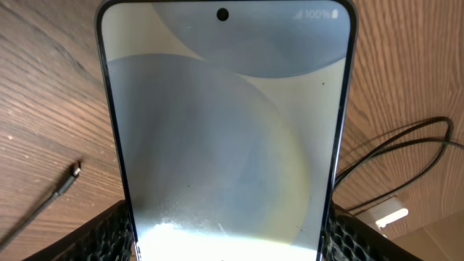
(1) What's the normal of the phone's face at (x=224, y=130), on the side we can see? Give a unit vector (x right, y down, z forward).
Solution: x=-0.04, y=0.33, z=-0.94
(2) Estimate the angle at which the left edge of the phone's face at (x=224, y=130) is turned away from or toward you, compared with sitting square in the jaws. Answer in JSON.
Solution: {"direction": "away", "degrees": 2}
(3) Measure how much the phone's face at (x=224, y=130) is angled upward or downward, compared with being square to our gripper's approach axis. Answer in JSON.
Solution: {"direction": "up", "degrees": 7}
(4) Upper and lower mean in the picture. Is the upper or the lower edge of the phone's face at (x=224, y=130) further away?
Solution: Lower
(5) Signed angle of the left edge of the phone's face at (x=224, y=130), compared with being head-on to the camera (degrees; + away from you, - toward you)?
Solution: 4
